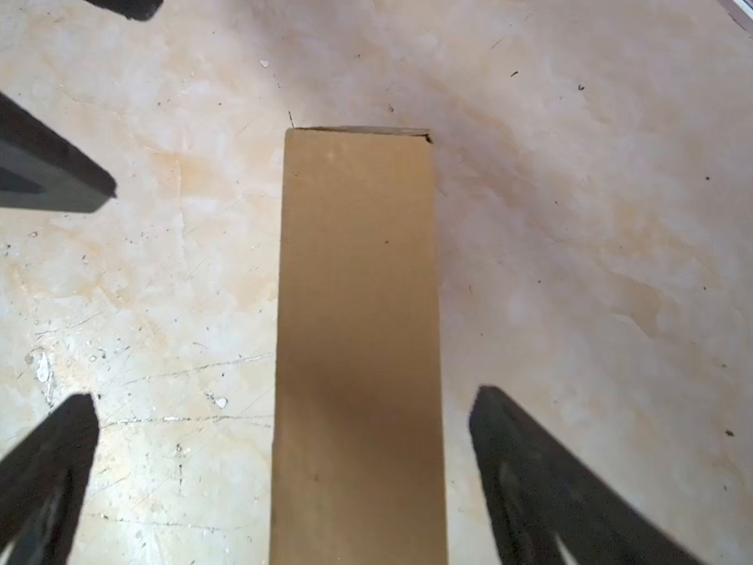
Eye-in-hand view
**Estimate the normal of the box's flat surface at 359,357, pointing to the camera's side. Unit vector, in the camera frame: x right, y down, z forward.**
x=0.18, y=-0.04, z=-0.98

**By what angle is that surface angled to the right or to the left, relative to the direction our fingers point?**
4 degrees left.

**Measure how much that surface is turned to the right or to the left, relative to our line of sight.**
8 degrees right.

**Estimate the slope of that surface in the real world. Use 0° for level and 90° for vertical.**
1 degree.

